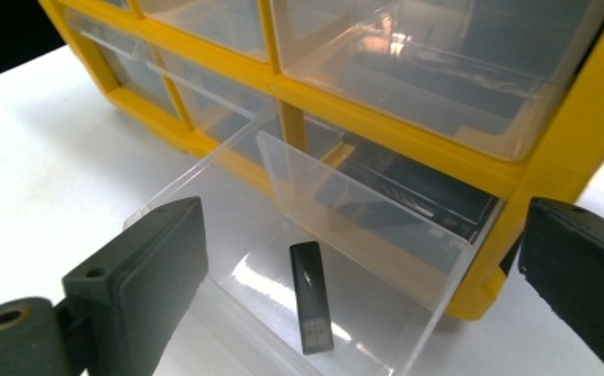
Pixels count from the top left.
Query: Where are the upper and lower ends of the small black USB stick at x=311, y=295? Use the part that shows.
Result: x=303, y=242 and x=319, y=352
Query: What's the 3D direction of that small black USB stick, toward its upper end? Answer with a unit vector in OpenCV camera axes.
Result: x=-0.12, y=-0.79, z=0.60
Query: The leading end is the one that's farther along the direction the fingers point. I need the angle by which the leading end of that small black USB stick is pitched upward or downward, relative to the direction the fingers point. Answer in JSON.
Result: {"direction": "up", "degrees": 35}
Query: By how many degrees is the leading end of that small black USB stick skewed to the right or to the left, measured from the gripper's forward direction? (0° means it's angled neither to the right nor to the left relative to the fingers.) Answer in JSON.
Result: {"direction": "left", "degrees": 12}
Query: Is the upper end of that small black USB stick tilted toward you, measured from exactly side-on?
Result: No.
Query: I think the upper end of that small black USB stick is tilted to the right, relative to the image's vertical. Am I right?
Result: No.
